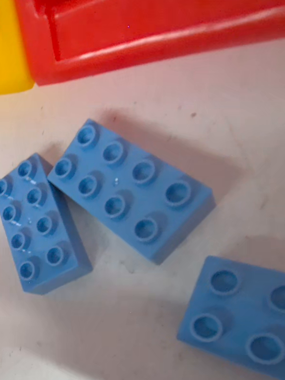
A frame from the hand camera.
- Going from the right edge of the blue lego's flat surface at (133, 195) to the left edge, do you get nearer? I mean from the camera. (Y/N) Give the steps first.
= Normal (right, down, forward): x=-0.21, y=-0.35, z=-0.91
Result: N
